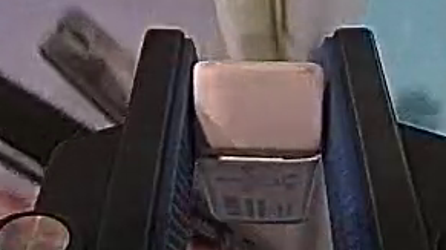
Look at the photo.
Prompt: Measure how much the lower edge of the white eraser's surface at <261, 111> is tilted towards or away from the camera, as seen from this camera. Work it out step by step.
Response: Normal (right, down, forward): (0.05, -0.01, -1.00)
Result: 1° towards the camera

